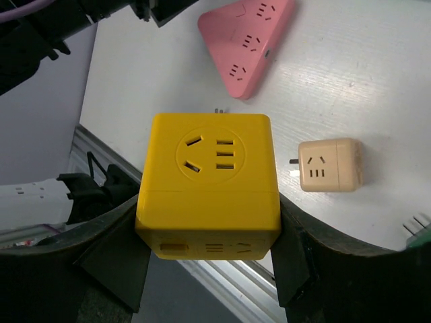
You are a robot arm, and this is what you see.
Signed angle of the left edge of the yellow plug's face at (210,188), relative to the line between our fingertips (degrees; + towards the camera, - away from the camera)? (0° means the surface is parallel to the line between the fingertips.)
1
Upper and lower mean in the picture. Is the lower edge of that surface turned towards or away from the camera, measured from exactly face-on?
Towards.
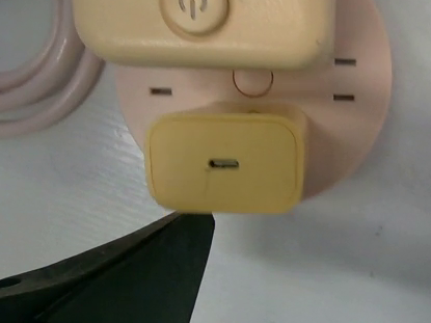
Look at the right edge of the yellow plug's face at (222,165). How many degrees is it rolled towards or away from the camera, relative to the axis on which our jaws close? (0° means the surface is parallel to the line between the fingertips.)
Towards by 1 degree.
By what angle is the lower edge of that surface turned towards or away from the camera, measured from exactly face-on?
Away by 11 degrees.
